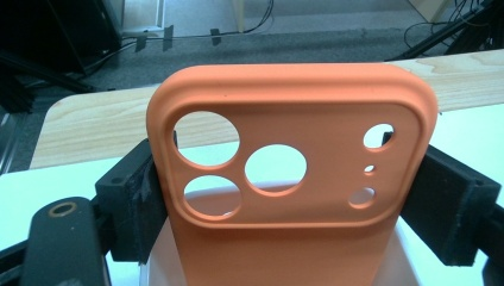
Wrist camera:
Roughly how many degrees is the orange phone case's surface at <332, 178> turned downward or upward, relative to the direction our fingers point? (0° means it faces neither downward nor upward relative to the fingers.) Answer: Down by 12°
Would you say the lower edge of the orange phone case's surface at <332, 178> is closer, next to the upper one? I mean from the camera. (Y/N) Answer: N
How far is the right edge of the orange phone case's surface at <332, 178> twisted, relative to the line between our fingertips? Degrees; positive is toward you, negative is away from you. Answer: 0
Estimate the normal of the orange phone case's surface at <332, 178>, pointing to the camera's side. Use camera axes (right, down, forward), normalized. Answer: x=-0.01, y=0.49, z=-0.87
